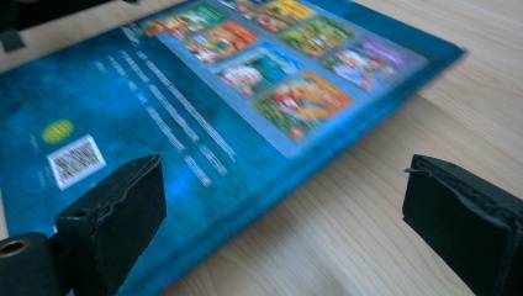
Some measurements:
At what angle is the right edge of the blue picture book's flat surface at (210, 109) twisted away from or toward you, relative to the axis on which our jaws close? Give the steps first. Normal (right, down, forward): (-0.05, -0.58, -0.82)
Line between the fingertips: (1.00, 0.01, 0.01)
Result: 4° toward.
